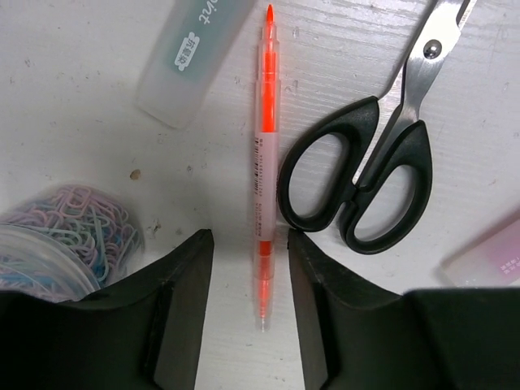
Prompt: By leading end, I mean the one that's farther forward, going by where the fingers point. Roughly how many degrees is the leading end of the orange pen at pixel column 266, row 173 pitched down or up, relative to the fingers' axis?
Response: Up by 60°

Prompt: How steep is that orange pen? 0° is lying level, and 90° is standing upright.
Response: 0°

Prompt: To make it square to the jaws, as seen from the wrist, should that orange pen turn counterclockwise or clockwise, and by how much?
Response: Turn it counterclockwise by 2°

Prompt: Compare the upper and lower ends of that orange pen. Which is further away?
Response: The lower end

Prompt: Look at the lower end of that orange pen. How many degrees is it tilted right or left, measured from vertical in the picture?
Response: Left by 1°

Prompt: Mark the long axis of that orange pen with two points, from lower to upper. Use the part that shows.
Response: column 262, row 330 and column 270, row 5

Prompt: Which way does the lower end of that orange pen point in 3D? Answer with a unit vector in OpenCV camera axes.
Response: x=-0.02, y=0.94, z=0.35

